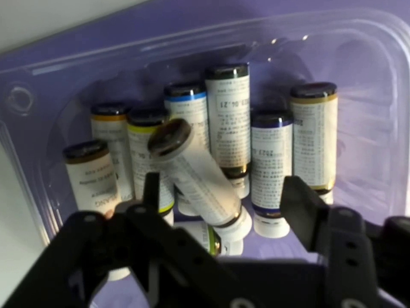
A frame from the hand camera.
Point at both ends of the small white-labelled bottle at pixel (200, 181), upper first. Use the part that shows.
(159, 127) and (243, 238)

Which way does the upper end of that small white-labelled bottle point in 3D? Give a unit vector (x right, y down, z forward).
x=-0.51, y=-0.72, z=-0.47

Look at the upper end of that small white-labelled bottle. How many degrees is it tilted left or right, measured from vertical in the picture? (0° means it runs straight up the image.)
37° left

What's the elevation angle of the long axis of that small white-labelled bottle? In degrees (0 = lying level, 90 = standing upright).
9°

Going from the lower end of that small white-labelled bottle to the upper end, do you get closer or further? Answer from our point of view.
Closer

